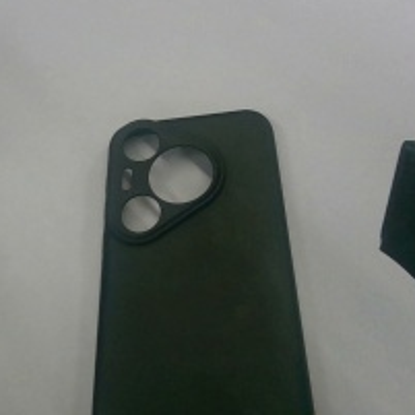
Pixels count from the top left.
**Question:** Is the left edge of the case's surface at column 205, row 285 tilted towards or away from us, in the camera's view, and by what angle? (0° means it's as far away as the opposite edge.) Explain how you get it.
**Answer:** Normal (right, down, forward): [-0.10, -0.41, -0.91]
Result: 6° away from us

